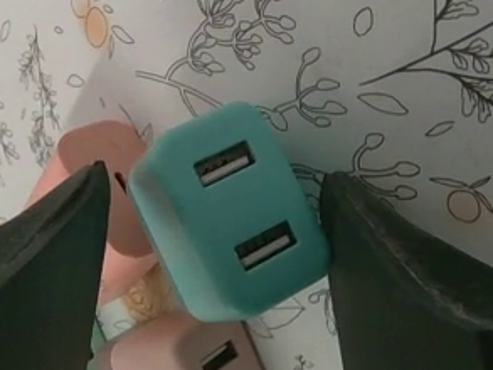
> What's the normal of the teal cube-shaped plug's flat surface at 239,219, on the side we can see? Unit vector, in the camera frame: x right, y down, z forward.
x=0.20, y=0.02, z=-0.98
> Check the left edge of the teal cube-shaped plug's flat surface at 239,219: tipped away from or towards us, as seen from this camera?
Towards us.
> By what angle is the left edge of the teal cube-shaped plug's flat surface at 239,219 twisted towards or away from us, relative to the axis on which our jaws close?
Towards us by 10°.
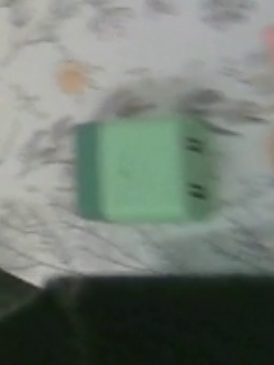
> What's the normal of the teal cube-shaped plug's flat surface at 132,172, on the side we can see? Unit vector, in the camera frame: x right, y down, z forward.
x=-0.42, y=-0.09, z=-0.90
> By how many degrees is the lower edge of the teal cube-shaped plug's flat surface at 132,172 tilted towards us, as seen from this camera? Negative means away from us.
7
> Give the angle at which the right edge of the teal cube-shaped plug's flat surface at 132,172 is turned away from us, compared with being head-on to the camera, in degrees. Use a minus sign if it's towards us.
-25
